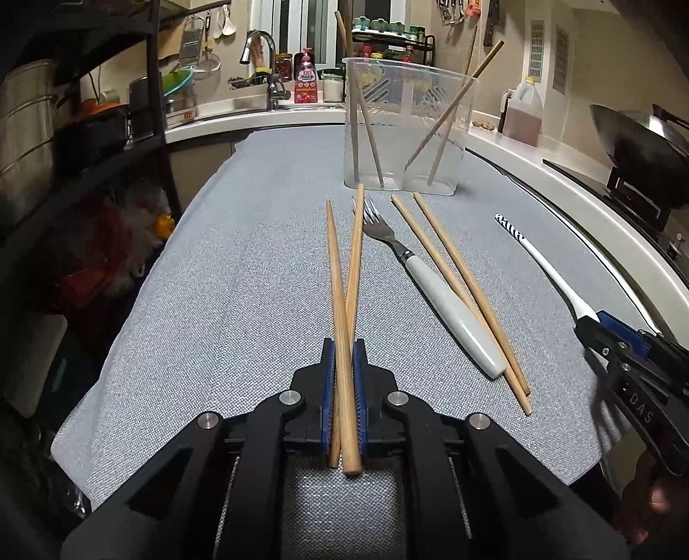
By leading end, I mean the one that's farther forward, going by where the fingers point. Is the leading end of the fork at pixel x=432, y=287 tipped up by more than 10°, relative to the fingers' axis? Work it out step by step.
Ends: upper x=357, y=205; lower x=501, y=373
Axis, lower to upper (right, down, forward): [-0.31, -0.58, 0.75]
Fingers: [-0.01, -0.26, 0.96]
Result: Yes

